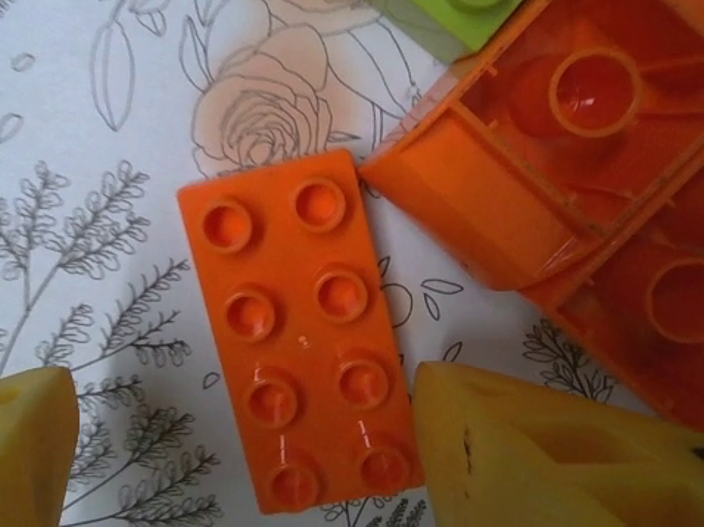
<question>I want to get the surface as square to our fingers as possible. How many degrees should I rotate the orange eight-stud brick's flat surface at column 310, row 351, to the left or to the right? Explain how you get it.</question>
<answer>Normal (right, down, forward): x=0.15, y=0.24, z=-0.96
Fingers: x=-0.18, y=-0.56, z=0.81
Result: turn it 3 degrees right</answer>
